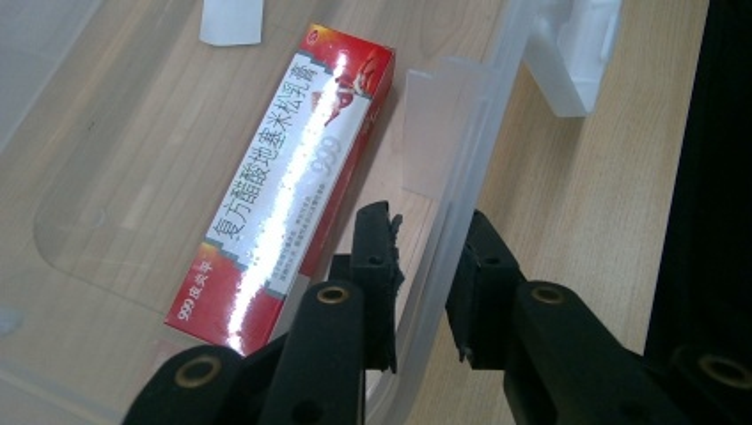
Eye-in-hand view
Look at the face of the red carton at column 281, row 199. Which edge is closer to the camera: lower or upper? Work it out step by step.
Normal (right, down, forward): x=0.01, y=-0.23, z=-0.97
Result: The lower edge
